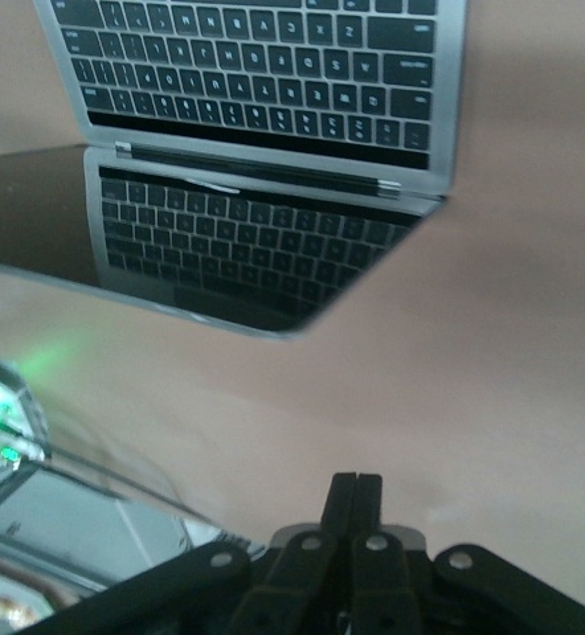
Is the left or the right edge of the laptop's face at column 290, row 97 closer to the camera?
right

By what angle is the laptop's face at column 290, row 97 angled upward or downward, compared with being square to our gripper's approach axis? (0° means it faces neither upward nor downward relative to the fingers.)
down by 30°

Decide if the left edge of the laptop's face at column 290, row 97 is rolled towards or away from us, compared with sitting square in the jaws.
away

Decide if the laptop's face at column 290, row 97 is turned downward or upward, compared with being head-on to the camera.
down

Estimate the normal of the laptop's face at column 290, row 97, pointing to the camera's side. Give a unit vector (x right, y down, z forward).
(-0.47, 0.57, -0.68)

